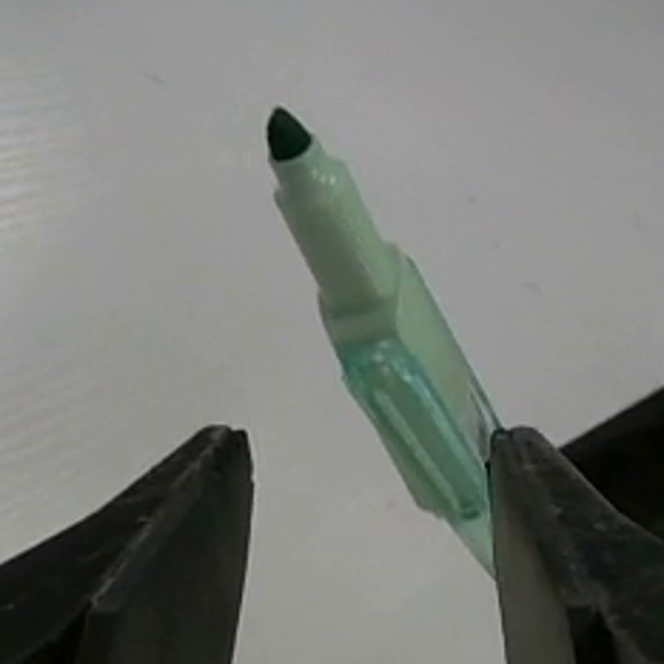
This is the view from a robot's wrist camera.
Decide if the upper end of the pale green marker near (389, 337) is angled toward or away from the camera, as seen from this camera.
Toward the camera
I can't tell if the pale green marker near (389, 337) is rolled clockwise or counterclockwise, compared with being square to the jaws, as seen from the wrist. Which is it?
Counterclockwise
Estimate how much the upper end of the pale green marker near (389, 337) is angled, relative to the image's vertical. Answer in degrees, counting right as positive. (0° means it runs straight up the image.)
-27
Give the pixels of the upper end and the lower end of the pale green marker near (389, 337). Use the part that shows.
(275, 110) and (503, 565)
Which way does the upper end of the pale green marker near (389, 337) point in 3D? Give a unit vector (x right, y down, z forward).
[-0.41, -0.77, -0.48]
